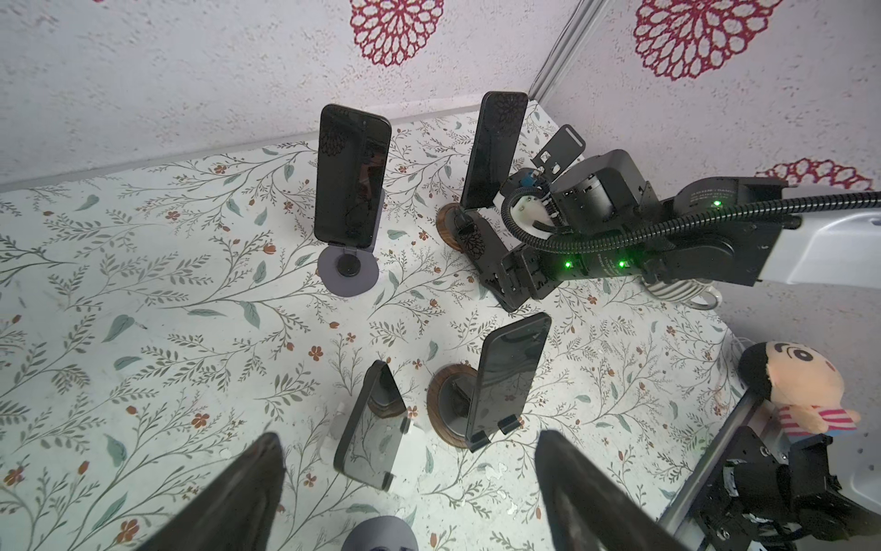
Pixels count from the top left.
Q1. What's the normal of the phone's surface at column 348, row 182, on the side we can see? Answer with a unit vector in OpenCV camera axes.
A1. [0.14, 0.61, -0.78]

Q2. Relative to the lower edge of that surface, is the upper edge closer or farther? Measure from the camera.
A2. Closer

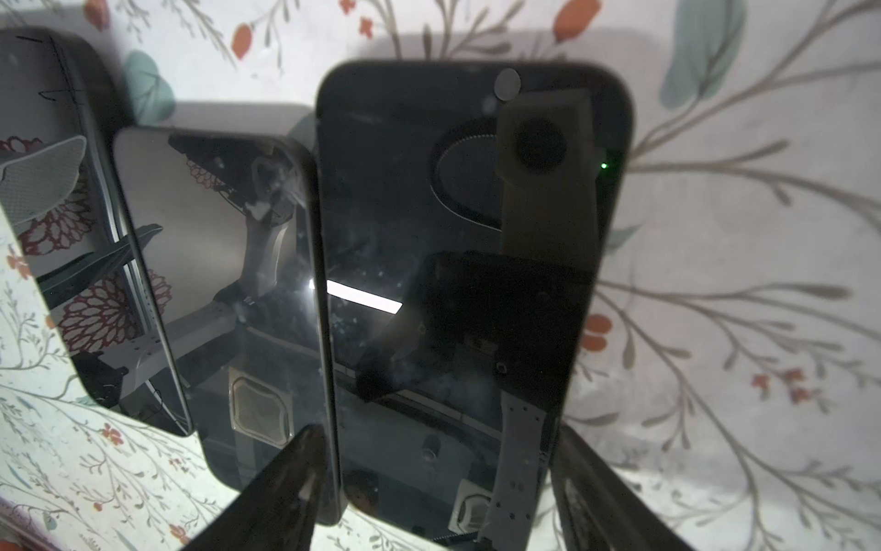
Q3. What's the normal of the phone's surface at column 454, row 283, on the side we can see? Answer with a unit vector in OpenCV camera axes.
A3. [-0.26, 0.36, -0.90]

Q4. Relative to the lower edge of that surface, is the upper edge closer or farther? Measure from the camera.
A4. Closer

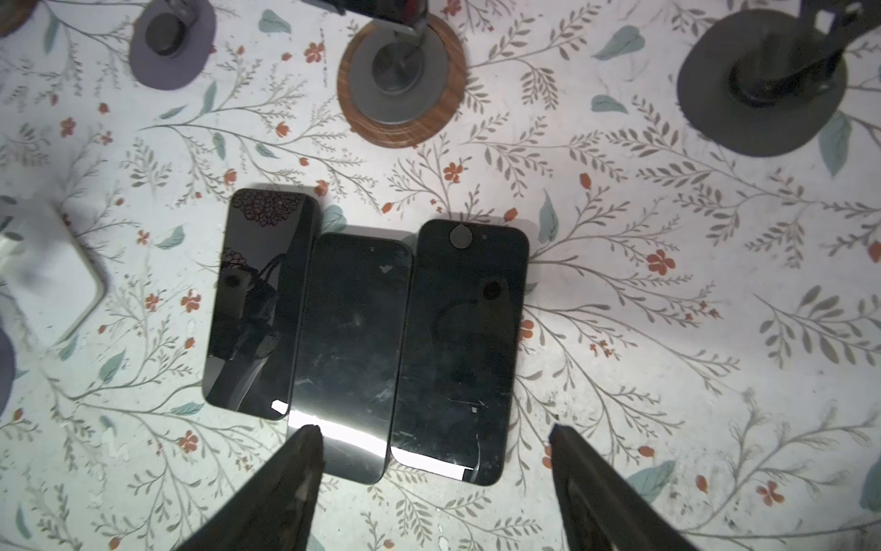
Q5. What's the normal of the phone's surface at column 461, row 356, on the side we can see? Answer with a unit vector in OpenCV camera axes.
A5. [-0.16, -0.05, -0.99]

